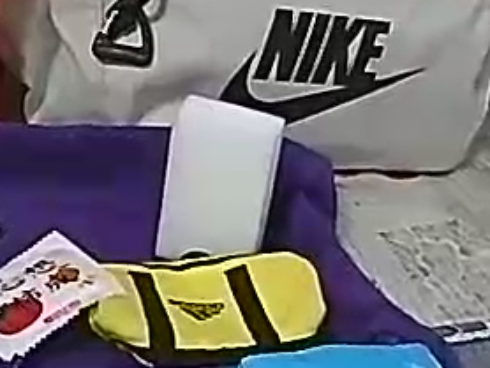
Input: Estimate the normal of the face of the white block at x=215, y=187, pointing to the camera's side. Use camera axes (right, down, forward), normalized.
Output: (-0.16, 0.35, -0.92)
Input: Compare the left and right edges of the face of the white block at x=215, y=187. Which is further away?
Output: the left edge
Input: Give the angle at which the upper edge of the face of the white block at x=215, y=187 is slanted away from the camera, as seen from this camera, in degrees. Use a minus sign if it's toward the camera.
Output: -21
